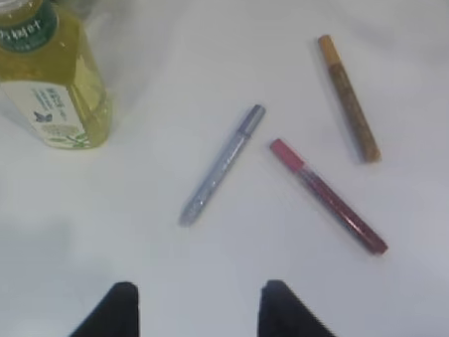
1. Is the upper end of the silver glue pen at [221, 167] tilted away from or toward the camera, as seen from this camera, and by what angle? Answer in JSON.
{"direction": "away", "degrees": 18}
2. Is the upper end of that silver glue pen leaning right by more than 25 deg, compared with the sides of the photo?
Yes
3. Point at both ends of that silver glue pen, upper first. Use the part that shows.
[262, 106] and [182, 226]
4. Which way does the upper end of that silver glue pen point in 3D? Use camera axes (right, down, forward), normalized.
(0.53, -0.80, 0.30)
